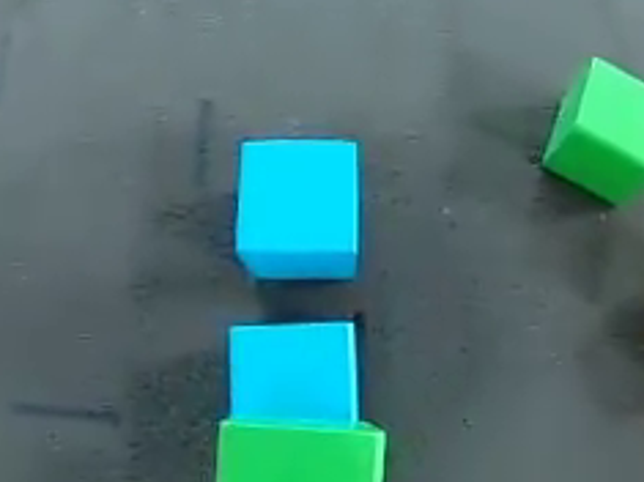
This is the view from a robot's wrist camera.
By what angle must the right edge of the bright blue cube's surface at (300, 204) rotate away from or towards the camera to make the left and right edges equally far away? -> turn it 3 deg away from the camera
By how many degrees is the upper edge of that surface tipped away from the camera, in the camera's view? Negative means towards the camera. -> 20
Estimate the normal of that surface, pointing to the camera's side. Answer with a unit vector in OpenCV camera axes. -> [-0.01, -0.28, -0.96]
